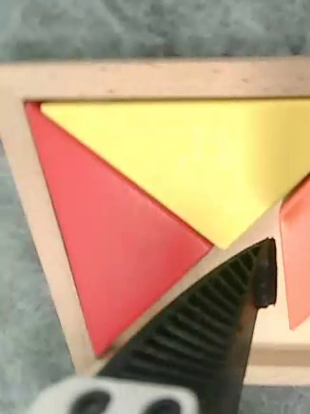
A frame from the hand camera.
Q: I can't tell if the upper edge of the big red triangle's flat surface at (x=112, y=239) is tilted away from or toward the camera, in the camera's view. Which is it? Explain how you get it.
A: Normal (right, down, forward): (-0.34, 0.45, -0.82)
Result: Toward the camera
